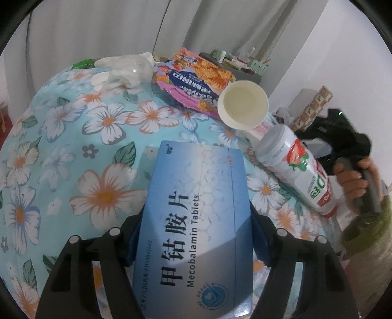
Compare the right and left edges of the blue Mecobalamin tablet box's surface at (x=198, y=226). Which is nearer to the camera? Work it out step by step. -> Normal (right, down, forward): x=0.14, y=-0.65, z=-0.75
Result: the left edge
